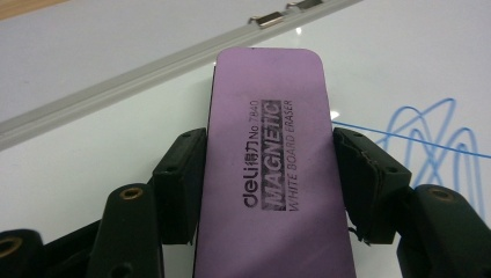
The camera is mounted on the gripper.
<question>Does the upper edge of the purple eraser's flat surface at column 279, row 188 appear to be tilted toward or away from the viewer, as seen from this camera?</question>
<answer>Away.</answer>
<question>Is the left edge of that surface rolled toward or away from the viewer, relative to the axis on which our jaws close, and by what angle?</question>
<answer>Toward by 1°.</answer>
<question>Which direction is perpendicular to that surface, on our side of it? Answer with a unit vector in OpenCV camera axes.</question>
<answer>x=0.02, y=-0.42, z=-0.91</answer>
